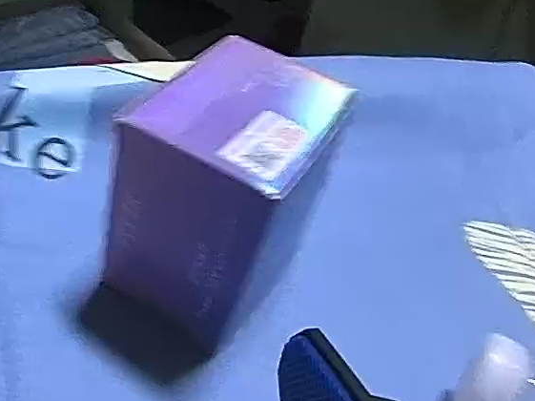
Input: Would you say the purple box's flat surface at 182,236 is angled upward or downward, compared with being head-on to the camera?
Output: downward
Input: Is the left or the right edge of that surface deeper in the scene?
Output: the left edge
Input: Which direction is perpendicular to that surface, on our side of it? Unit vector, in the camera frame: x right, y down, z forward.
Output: x=-0.41, y=0.53, z=-0.74
